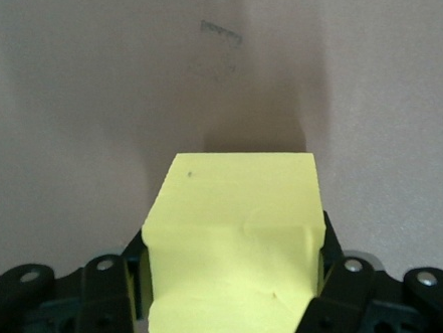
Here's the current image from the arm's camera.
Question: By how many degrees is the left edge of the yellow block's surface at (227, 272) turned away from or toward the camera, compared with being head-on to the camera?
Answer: away by 6 deg

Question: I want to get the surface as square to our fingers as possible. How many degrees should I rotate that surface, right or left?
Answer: 0 deg

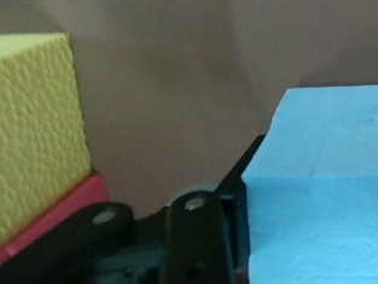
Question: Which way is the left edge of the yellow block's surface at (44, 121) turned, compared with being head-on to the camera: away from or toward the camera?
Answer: toward

